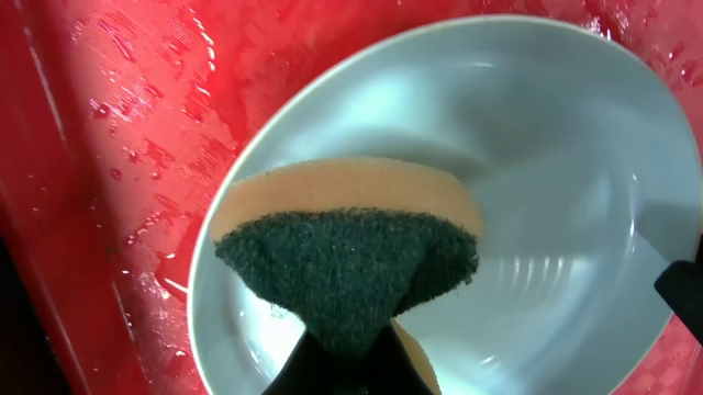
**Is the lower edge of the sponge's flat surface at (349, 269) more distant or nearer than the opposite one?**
More distant

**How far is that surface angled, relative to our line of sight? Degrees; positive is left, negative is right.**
-1

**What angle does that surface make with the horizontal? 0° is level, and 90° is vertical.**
16 degrees

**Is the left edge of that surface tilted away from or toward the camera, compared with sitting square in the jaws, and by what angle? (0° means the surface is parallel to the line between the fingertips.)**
1 degree toward

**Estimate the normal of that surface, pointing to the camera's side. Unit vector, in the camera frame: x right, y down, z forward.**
(0.02, 0.12, -0.99)

